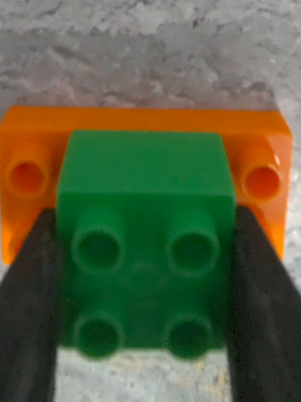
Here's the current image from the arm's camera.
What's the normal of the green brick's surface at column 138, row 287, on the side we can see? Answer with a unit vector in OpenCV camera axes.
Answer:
x=-0.03, y=0.55, z=-0.84
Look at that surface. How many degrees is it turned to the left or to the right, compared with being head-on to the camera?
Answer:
4° left.
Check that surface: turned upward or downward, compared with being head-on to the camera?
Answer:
Down.
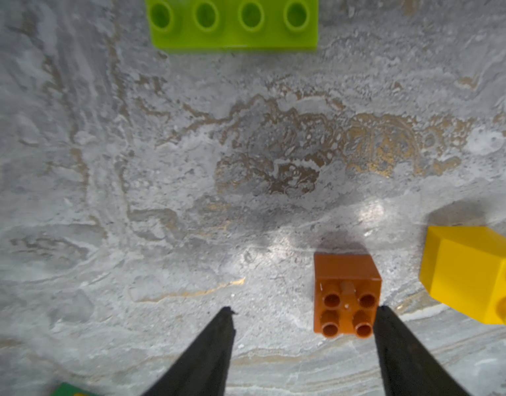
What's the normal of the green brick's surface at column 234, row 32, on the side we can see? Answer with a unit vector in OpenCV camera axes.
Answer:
x=-0.24, y=0.37, z=-0.90
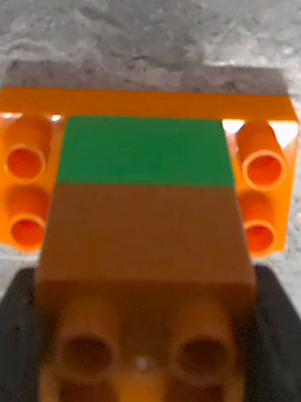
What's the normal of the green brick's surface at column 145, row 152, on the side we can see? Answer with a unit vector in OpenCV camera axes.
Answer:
x=0.04, y=-0.76, z=-0.65
